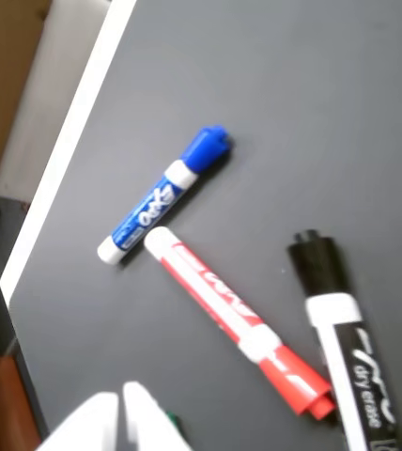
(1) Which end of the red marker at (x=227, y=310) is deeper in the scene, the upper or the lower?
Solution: upper
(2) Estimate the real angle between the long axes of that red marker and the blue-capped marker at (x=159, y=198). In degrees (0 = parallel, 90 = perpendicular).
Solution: 73 deg
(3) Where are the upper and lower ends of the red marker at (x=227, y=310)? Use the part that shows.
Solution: (x=150, y=231) and (x=327, y=414)
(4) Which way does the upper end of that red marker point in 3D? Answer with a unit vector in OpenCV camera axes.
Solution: [-0.61, -0.53, 0.58]
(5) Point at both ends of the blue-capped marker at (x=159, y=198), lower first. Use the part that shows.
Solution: (x=102, y=260) and (x=223, y=128)
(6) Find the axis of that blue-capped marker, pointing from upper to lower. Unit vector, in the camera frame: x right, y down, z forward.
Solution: [-0.67, 0.64, 0.38]
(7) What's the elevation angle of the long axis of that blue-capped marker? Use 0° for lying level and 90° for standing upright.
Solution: 1 deg
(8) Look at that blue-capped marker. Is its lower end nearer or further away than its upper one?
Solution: further away
